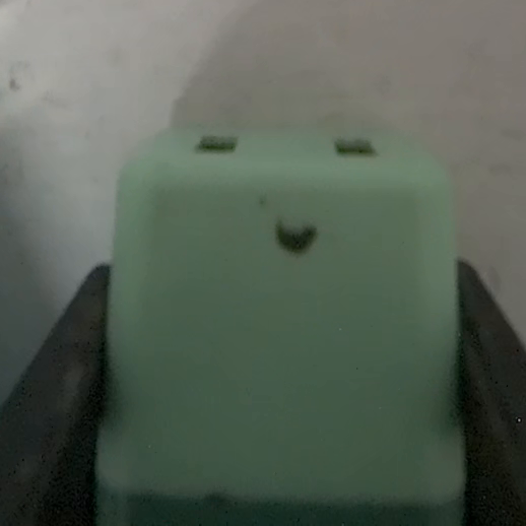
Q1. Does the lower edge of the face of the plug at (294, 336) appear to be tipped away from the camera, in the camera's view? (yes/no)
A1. Yes.

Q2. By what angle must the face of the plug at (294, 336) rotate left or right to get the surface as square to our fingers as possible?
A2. 0°.

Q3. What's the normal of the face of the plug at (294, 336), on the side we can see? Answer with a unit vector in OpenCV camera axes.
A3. (-0.01, 0.24, -0.97)

